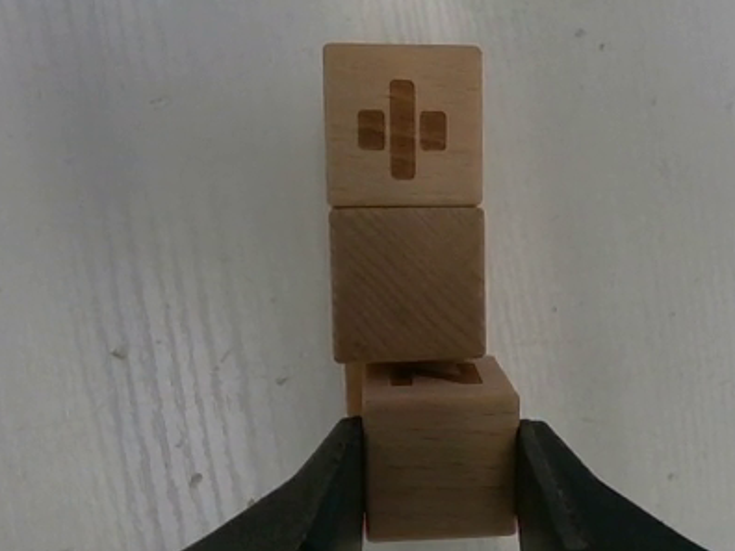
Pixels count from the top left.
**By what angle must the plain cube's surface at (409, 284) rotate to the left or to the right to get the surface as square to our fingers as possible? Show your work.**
Normal (right, down, forward): x=0.01, y=0.05, z=-1.00
Fingers: x=0.08, y=-0.72, z=0.69
Result: Turn it 10° to the left.

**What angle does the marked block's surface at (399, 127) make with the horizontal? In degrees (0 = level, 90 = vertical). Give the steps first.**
Normal (right, down, forward): x=0.03, y=0.03, z=-1.00
Up: x=0.00, y=0.04, z=-1.00
Result: 2°.

